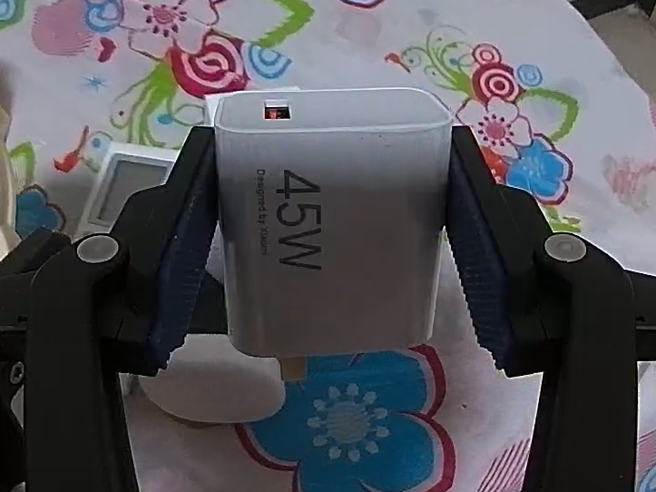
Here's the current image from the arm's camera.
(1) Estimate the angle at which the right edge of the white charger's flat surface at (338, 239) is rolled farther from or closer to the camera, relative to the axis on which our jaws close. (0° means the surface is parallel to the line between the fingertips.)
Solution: Farther by 5°.
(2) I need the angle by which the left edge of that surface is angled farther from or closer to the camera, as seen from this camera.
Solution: Closer by 7°.
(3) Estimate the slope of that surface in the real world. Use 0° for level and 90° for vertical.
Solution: 55°.
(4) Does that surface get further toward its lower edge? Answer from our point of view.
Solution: Yes.
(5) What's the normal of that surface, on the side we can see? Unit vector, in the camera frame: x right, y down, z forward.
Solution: (0.09, 0.52, -0.85)
